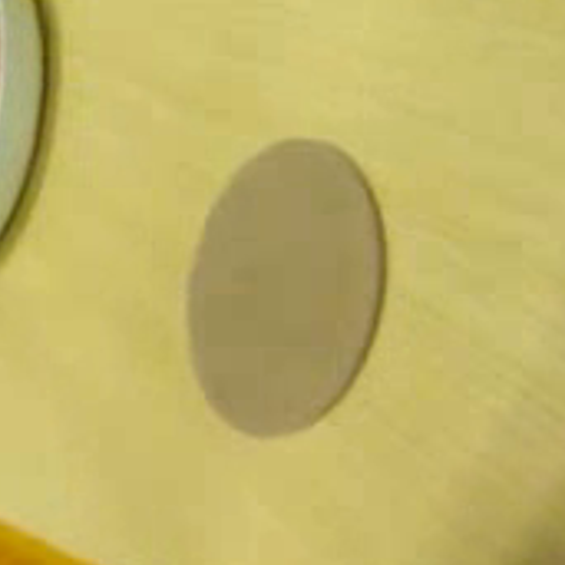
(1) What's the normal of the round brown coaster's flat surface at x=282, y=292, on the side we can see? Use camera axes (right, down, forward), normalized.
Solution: x=-0.85, y=-0.07, z=-0.53
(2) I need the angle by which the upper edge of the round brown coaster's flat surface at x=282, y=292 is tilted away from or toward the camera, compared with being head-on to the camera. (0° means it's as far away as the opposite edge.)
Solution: Away by 8°.
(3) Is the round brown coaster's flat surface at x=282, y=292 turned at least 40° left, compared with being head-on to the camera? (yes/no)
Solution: Yes.
